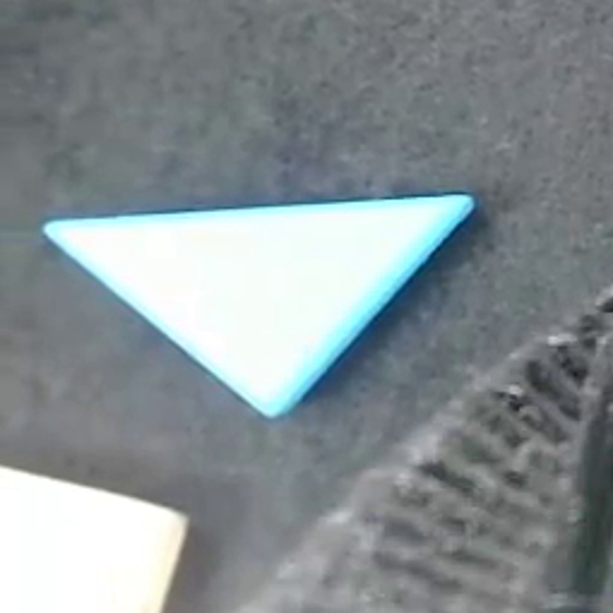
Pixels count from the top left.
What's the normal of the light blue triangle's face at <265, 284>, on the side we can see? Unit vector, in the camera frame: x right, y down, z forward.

x=-0.22, y=0.01, z=-0.98

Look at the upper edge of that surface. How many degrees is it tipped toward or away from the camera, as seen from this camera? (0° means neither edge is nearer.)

0 deg

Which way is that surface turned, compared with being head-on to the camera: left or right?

left

